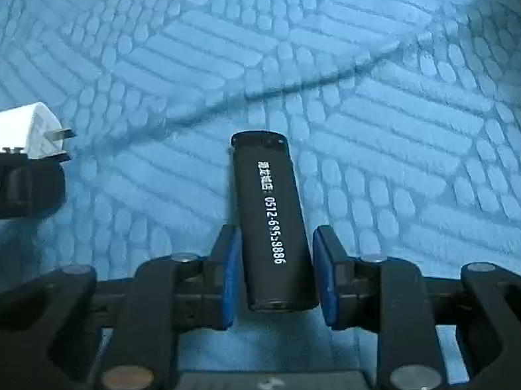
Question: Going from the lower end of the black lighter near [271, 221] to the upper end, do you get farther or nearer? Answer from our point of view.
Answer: Farther.

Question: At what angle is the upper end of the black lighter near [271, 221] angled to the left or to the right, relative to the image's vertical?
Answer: 12 degrees left.

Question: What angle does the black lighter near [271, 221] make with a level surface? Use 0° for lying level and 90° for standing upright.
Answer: 9 degrees.

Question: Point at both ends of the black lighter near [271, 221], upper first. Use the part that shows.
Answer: [253, 130] and [291, 313]

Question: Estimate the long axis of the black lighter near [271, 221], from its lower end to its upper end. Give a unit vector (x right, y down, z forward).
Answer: (-0.16, -0.80, 0.58)

